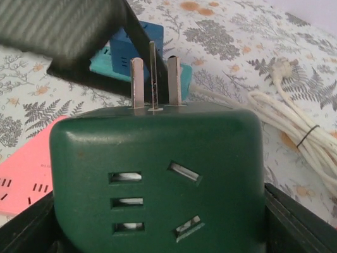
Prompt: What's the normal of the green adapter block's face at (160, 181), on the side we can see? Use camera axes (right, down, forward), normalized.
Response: (0.06, 0.21, -0.98)

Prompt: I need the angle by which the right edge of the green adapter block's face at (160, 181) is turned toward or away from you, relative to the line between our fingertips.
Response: away from me by 4°

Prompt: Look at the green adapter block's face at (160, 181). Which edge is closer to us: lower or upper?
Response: the upper edge

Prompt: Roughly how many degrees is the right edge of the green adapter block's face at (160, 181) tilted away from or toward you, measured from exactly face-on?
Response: away from me by 2°

